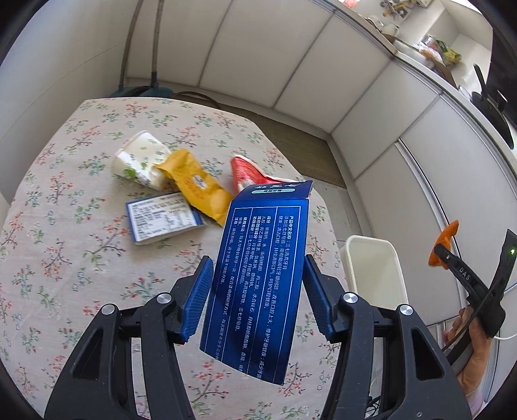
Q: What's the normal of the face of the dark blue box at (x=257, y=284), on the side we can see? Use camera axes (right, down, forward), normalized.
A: (-0.39, -0.51, -0.76)
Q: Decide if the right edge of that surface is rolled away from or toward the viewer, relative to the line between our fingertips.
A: Toward
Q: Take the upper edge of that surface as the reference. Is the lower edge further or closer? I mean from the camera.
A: Closer
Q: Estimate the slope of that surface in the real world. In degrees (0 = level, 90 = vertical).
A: 46 degrees
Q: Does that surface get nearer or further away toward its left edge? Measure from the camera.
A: Further away
